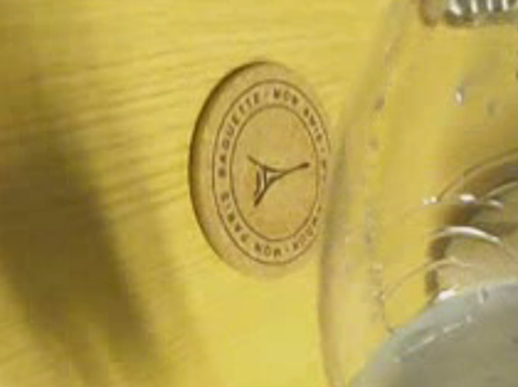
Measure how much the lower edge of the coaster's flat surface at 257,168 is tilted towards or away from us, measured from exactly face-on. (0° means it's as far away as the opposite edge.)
towards us by 7°

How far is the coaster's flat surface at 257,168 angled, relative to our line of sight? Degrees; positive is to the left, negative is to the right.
-46

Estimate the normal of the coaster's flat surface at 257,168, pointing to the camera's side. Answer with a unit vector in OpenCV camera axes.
x=0.72, y=-0.06, z=-0.69

